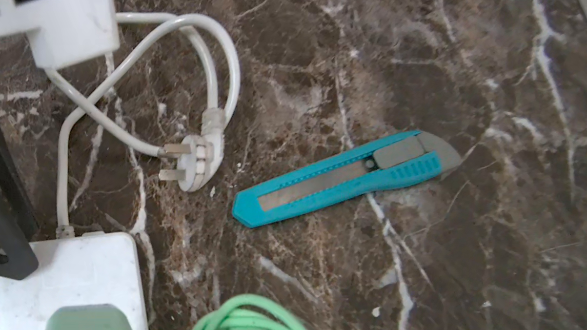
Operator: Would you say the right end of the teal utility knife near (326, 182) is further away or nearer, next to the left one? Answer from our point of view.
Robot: further away
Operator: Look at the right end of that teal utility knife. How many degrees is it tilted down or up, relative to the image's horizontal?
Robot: 19° up
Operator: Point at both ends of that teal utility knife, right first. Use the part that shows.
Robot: (454, 139) and (232, 213)
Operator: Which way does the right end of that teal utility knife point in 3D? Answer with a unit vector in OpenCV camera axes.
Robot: x=0.79, y=-0.24, z=0.57
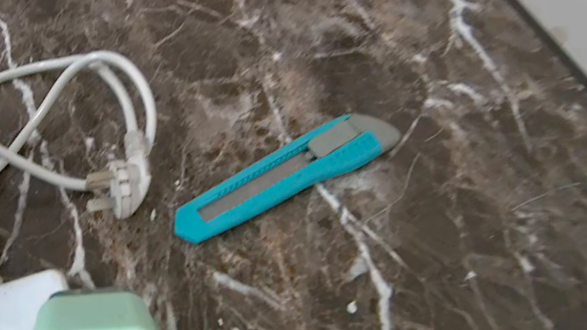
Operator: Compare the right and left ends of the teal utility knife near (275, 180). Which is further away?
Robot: the right end
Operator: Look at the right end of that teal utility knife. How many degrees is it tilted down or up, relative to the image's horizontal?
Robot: 28° up
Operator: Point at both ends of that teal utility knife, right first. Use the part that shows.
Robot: (390, 118) and (176, 233)
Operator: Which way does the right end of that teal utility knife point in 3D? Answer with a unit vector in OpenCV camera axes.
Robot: x=0.76, y=-0.41, z=0.50
